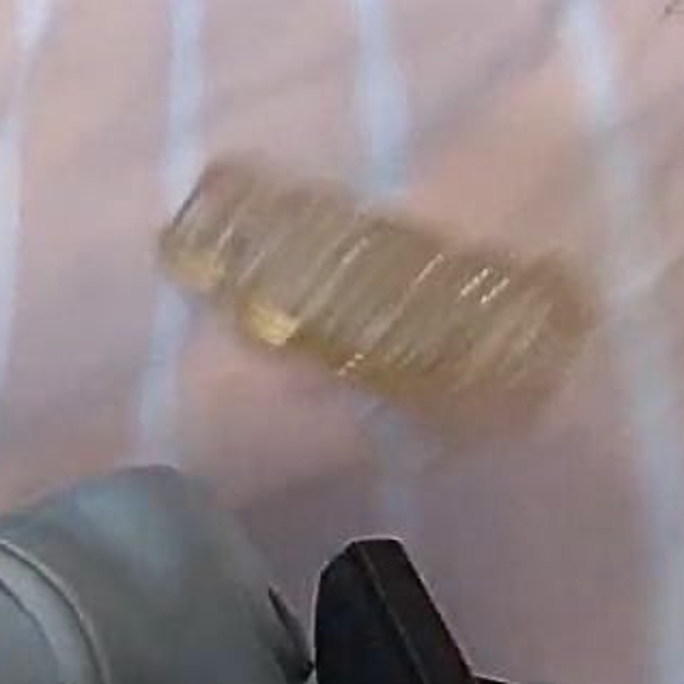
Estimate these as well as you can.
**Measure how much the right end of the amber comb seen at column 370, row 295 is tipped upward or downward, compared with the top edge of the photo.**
downward by 23°

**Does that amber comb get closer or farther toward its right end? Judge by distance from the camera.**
closer

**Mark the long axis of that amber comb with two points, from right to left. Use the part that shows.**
column 569, row 381 and column 170, row 209

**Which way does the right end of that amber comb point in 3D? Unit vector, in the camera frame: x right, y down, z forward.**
[0.75, 0.35, -0.56]

